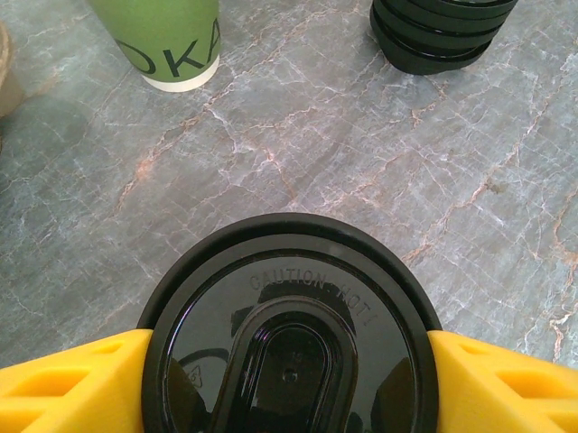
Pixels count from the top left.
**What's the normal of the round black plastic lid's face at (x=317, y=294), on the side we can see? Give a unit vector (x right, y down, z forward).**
x=-0.01, y=-0.30, z=-0.95

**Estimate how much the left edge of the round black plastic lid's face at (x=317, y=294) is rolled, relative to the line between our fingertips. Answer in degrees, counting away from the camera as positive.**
0

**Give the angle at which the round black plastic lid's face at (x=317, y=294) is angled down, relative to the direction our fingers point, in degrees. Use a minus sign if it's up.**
-43

